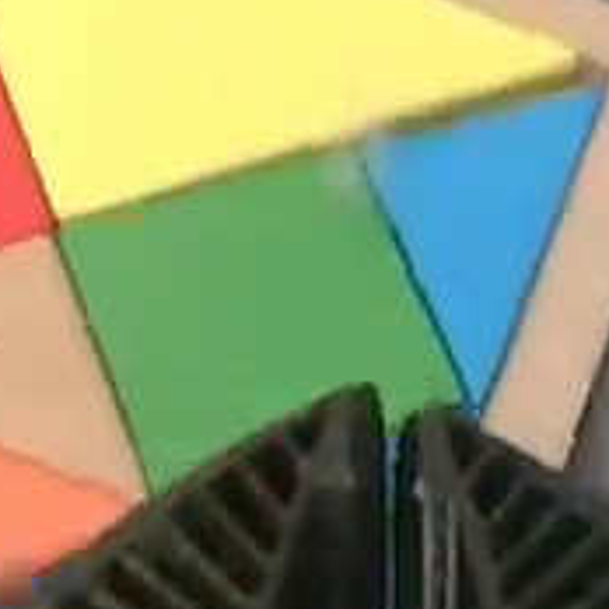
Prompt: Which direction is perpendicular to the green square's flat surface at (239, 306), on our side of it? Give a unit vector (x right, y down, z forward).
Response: (0.09, -0.37, -0.93)

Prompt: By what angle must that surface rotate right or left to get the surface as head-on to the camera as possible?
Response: turn it left by 3°

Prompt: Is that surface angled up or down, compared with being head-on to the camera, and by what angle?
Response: up by 21°

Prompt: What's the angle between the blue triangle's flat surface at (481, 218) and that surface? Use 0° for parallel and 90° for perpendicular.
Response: 4°

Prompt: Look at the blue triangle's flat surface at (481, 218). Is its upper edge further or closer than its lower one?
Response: further

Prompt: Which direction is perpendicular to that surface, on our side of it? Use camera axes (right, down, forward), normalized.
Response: (0.02, -0.36, -0.93)

